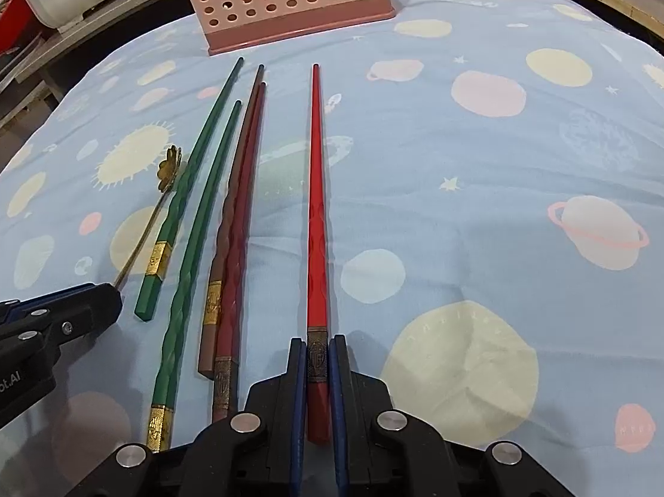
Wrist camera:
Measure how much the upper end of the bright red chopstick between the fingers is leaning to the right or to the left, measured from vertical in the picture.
0 deg
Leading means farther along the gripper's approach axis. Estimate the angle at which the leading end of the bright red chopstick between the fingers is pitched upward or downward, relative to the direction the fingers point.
upward by 39 deg
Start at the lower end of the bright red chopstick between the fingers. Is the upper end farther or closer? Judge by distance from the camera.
farther
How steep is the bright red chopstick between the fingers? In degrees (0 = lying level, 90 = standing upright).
2 deg
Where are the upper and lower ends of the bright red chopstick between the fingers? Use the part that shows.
(316, 64) and (318, 443)
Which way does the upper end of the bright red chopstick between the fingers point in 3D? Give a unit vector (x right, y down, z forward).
(-0.03, -0.79, 0.61)
